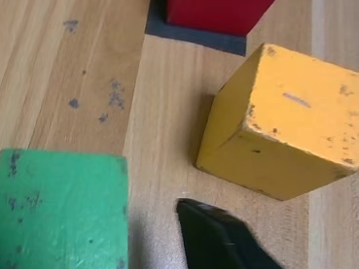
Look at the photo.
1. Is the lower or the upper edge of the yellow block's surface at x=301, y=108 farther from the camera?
Upper.
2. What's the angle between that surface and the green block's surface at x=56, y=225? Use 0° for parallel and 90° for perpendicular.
1°.
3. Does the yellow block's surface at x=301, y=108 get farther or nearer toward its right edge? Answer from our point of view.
Farther.
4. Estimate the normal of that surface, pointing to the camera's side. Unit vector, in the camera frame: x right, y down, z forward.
(0.33, -0.44, -0.83)
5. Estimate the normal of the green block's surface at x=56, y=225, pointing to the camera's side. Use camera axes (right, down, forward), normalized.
(0.33, -0.46, -0.83)
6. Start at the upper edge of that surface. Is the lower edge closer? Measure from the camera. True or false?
True.
